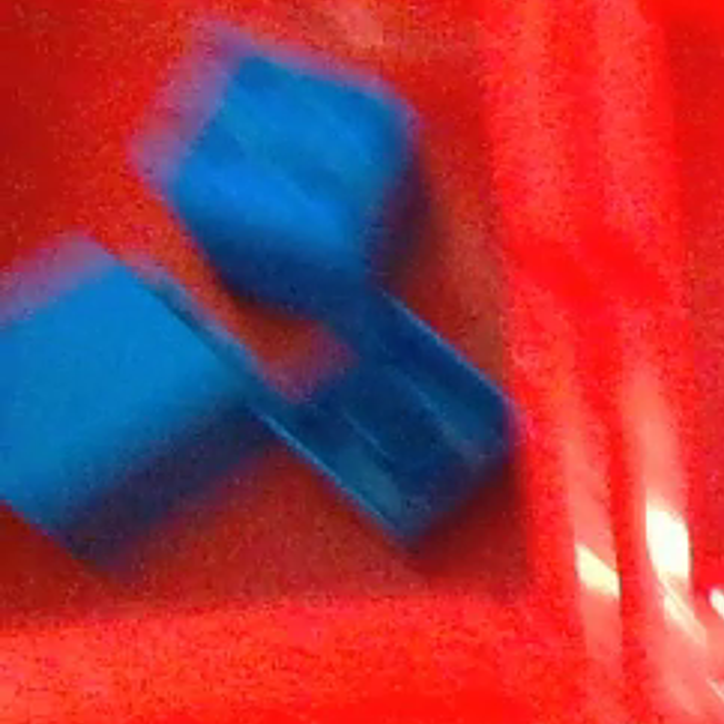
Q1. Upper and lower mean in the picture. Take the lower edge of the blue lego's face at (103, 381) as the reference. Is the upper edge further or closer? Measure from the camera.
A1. Further

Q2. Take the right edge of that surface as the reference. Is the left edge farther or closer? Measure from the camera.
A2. Farther

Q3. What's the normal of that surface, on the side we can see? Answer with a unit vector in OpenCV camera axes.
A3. [-0.16, -0.46, -0.87]

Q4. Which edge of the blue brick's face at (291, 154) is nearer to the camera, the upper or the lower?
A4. Lower

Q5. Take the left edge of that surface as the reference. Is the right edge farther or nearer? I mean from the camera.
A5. Nearer

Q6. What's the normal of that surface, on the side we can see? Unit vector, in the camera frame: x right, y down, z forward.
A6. [-0.24, -0.40, -0.88]

